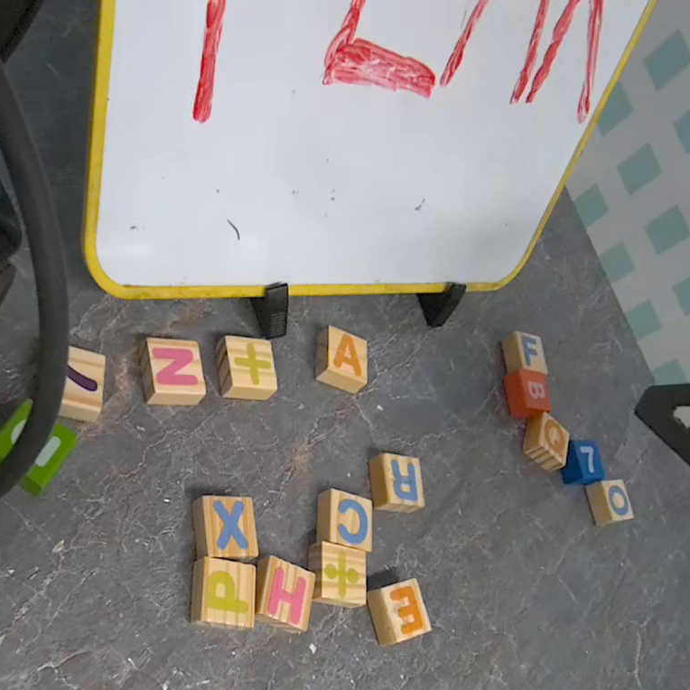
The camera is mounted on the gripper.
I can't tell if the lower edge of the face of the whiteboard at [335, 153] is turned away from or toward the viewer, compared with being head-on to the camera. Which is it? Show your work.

Normal (right, down, forward): [0.63, 0.47, -0.62]
Result: away from the viewer

